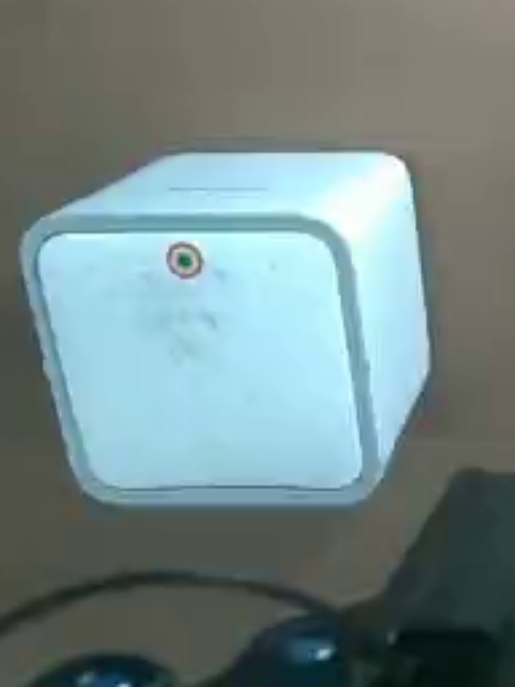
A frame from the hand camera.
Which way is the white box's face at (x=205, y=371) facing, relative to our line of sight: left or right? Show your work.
Normal (right, down, forward): (-0.37, 0.44, -0.82)
Result: Left
